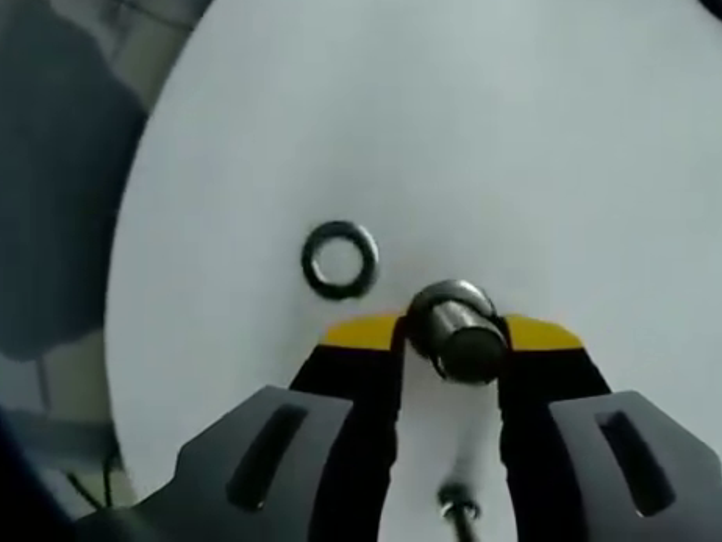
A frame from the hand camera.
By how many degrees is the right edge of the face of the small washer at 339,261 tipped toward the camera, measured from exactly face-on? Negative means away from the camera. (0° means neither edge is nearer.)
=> 12
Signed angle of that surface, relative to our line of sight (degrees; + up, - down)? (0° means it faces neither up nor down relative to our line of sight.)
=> 1
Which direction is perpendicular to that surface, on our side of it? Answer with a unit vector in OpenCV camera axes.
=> [-0.15, 0.01, -0.99]
